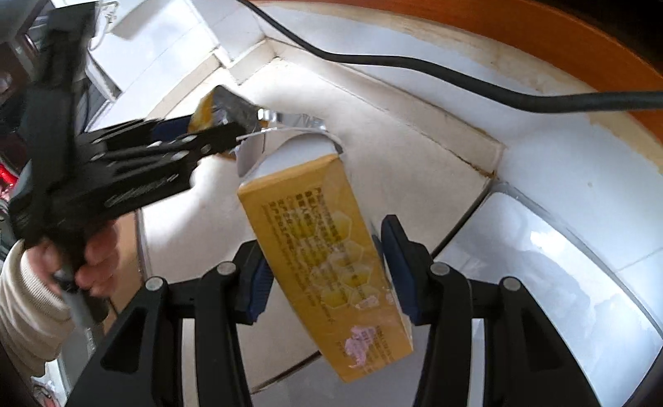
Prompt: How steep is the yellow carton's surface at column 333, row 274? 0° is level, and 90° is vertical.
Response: 46°.

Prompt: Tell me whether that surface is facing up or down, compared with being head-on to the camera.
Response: Down.

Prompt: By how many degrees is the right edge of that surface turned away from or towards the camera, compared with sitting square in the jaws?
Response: Away by 6°.

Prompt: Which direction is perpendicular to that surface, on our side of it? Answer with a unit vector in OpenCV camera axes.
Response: [0.11, 0.24, -0.97]

